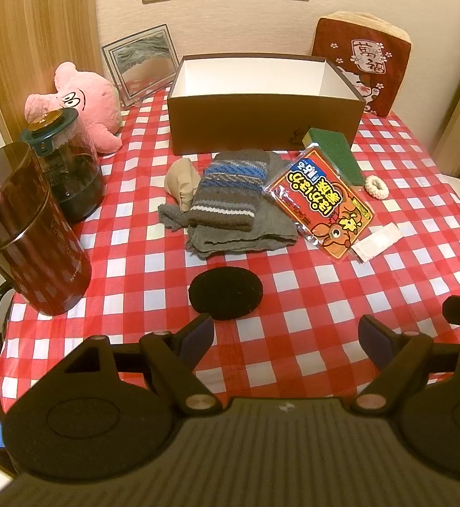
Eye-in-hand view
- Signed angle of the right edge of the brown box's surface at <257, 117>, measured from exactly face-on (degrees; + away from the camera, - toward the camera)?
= 7
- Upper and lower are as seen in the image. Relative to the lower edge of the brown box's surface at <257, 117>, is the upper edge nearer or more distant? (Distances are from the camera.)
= nearer
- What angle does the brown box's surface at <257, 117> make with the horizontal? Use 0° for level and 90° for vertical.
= 88°
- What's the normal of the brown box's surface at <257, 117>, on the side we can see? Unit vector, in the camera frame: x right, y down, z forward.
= [0.07, 0.83, -0.55]
